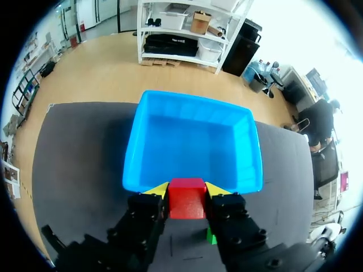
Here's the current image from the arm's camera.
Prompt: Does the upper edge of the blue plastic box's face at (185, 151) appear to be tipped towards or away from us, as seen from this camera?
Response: Away.

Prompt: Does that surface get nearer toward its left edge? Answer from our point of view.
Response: Yes.

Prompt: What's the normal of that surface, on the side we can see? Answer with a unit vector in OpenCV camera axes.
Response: x=0.17, y=-0.38, z=-0.91

